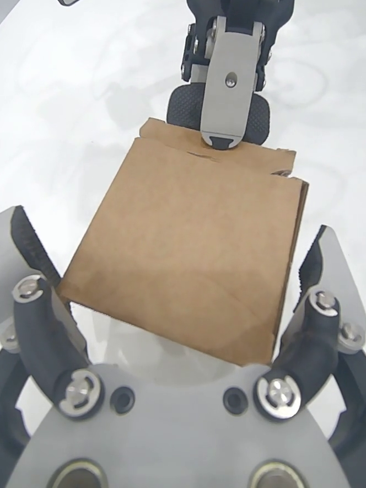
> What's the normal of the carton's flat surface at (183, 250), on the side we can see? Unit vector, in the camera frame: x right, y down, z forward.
[0.11, -0.35, -0.93]
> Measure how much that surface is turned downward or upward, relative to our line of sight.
19 degrees upward
